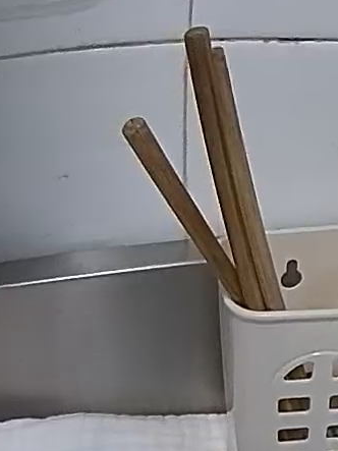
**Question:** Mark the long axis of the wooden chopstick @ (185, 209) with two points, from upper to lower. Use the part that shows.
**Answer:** (129, 120) and (244, 298)

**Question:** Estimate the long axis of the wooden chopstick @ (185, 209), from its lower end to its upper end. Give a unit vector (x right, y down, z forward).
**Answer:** x=-0.46, y=-0.64, z=-0.61

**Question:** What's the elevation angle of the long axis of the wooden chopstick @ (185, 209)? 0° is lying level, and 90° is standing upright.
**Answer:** 61 degrees

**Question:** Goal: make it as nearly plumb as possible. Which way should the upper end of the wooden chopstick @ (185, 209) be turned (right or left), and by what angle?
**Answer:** Turn it right by 25 degrees

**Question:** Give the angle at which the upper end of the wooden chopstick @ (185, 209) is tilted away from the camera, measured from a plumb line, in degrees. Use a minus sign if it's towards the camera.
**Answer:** -17

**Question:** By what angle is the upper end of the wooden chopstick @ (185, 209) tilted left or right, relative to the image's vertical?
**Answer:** Left by 33 degrees

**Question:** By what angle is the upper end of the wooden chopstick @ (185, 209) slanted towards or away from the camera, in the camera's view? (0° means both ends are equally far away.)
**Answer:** Towards by 39 degrees

